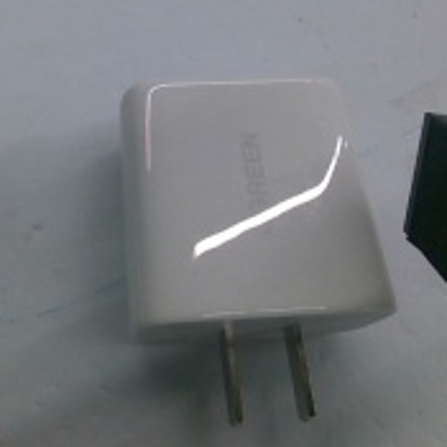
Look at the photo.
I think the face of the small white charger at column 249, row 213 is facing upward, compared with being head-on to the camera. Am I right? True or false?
true
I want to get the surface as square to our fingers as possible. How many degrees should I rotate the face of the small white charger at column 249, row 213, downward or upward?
turn it 45° down
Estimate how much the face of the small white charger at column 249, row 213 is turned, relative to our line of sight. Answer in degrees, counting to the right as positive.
13
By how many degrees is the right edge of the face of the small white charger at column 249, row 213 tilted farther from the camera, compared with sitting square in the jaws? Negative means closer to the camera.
2
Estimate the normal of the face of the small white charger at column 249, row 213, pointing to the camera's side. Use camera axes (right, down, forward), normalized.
x=0.16, y=-0.33, z=-0.93
